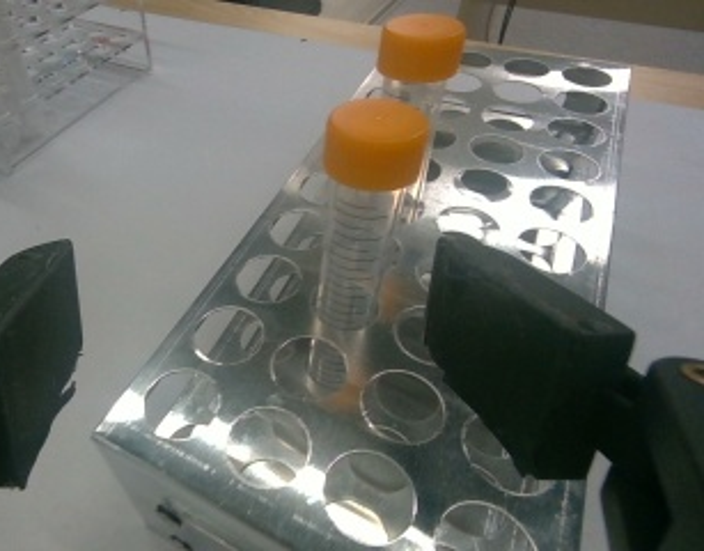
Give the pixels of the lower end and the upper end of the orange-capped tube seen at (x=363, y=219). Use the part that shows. (x=343, y=330) and (x=384, y=100)
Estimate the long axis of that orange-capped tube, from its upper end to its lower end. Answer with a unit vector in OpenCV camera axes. [-0.12, 0.69, 0.71]
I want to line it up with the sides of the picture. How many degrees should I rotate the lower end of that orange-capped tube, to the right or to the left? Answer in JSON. {"turn": "right", "degrees": 10}
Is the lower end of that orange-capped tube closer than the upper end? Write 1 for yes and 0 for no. 0
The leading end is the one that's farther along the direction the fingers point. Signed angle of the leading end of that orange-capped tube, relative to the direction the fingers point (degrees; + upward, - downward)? -62
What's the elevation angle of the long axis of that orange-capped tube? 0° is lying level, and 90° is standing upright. 88°
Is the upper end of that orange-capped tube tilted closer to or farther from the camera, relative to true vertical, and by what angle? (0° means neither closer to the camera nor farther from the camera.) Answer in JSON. {"direction": "farther", "degrees": 2}
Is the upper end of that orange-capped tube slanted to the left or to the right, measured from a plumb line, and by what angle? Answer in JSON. {"direction": "left", "degrees": 1}
